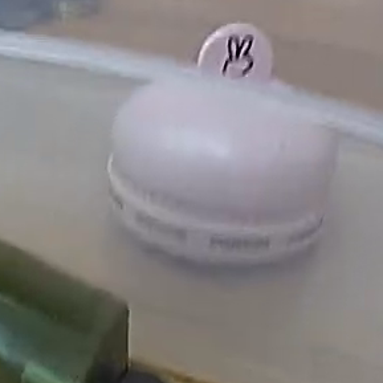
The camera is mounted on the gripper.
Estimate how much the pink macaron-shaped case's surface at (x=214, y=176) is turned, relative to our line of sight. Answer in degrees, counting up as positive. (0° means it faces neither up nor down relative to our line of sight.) -31
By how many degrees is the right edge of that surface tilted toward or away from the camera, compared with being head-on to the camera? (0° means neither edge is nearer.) 21 degrees toward the camera.
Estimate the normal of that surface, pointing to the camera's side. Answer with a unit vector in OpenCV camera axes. x=-0.32, y=0.51, z=-0.80
